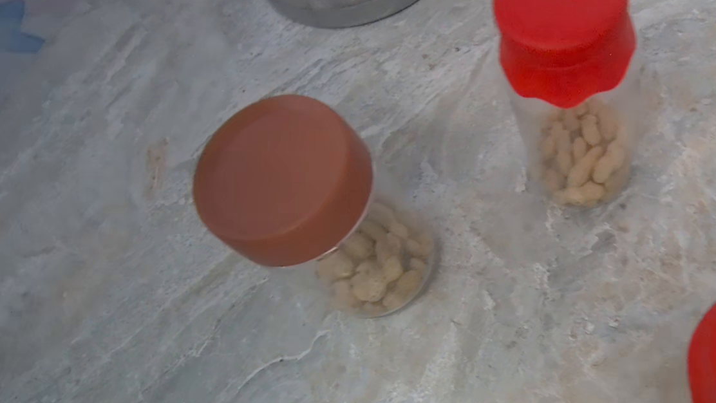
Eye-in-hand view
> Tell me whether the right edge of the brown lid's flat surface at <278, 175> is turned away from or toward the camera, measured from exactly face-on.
toward
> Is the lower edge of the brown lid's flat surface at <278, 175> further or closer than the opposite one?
closer
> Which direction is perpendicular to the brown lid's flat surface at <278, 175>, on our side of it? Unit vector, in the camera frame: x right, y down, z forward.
x=-0.46, y=-0.50, z=-0.73
